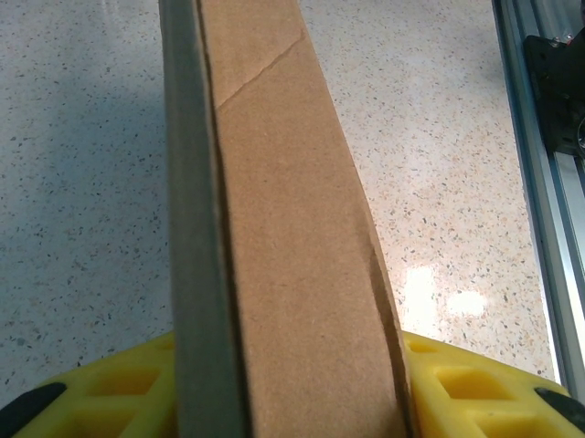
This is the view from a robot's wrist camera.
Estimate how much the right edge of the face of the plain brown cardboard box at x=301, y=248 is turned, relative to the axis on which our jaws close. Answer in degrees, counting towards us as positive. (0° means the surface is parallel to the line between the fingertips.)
-19
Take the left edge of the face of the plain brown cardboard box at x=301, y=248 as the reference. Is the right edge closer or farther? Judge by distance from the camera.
Farther.
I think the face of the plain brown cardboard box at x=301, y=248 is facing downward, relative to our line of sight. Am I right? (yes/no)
No.
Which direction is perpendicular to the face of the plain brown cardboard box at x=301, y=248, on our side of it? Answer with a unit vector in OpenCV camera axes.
x=0.31, y=-0.44, z=-0.85
